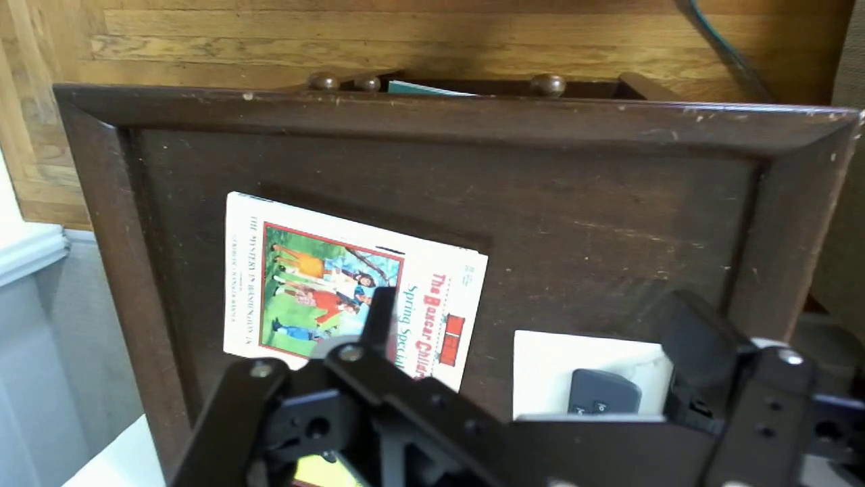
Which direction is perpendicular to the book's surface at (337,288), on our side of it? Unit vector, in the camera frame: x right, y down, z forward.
(-0.26, 0.38, -0.89)
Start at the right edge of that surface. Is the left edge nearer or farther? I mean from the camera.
Farther
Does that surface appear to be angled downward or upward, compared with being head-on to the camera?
Down
